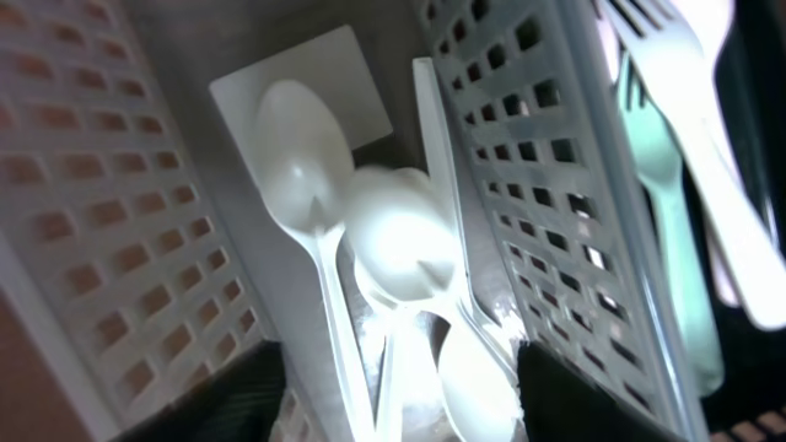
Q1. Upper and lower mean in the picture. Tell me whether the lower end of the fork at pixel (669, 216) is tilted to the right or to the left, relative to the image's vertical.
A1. To the right

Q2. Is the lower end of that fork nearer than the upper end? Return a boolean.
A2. False

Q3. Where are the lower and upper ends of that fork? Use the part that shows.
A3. (717, 396) and (625, 53)

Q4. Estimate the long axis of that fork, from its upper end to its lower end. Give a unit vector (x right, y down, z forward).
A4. x=0.38, y=0.91, z=0.18

